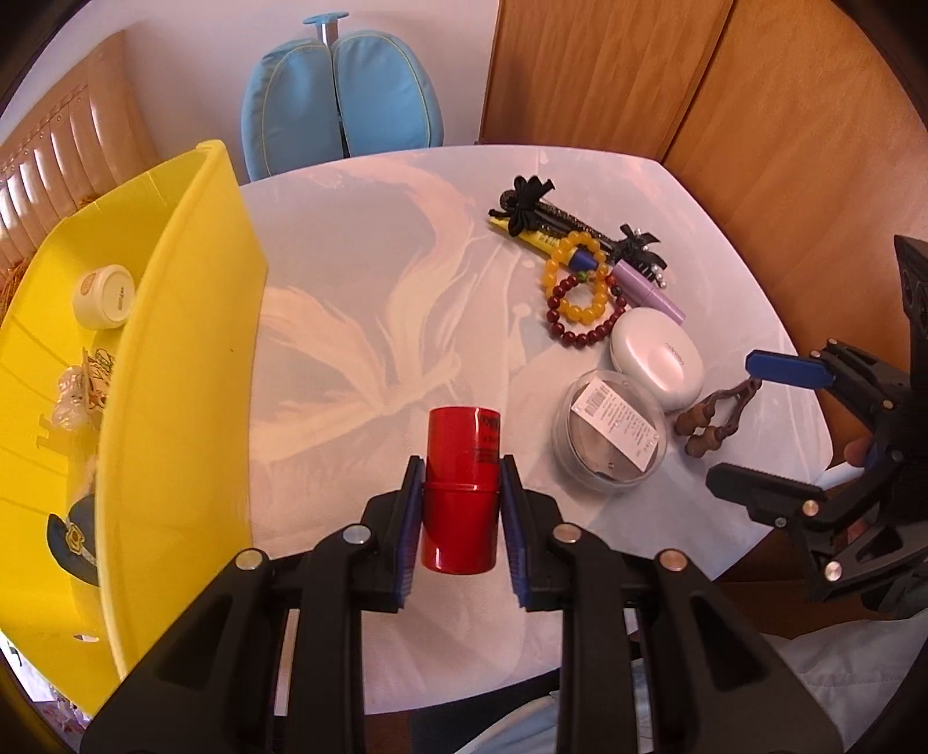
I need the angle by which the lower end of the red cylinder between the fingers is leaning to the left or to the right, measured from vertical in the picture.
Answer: Left by 4 degrees.
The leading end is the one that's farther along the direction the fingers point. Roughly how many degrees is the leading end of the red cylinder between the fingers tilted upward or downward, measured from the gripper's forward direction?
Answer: Up by 62 degrees.
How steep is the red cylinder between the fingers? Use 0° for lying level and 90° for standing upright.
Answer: 12 degrees.
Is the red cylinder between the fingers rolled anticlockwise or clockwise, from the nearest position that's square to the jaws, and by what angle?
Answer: Clockwise by 4 degrees.
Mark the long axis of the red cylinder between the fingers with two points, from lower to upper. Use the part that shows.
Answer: x=455, y=574 and x=466, y=406
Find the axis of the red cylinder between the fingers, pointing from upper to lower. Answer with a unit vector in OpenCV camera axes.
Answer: (-0.06, 0.97, -0.24)
